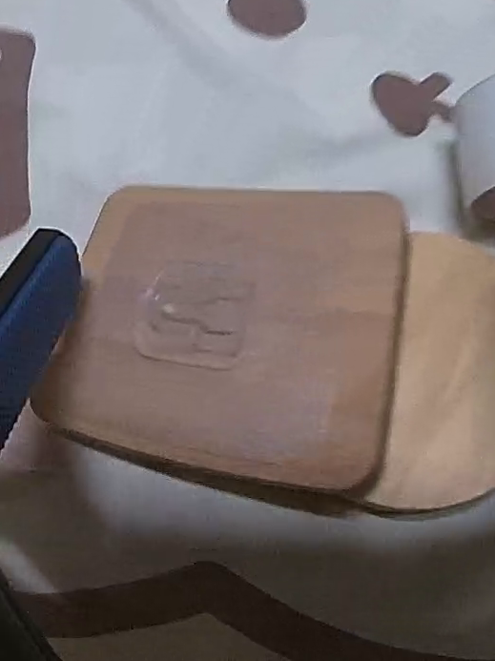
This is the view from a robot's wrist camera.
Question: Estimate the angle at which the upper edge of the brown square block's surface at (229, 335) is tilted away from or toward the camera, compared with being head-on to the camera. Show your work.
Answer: Normal (right, down, forward): x=-0.30, y=-0.34, z=-0.89
Result: 21° away

